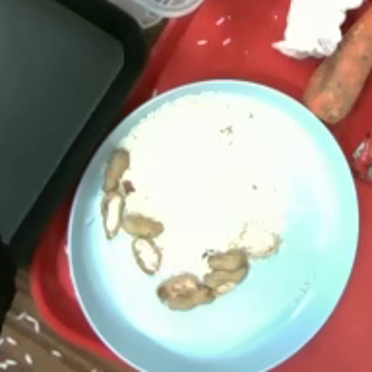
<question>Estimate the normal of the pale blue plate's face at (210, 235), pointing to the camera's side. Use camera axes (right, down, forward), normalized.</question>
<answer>[0.18, 0.09, -0.98]</answer>
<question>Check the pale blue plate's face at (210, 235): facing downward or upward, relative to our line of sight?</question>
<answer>downward</answer>
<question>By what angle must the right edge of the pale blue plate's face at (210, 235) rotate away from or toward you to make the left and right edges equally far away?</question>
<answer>turn it 12 degrees toward me</answer>
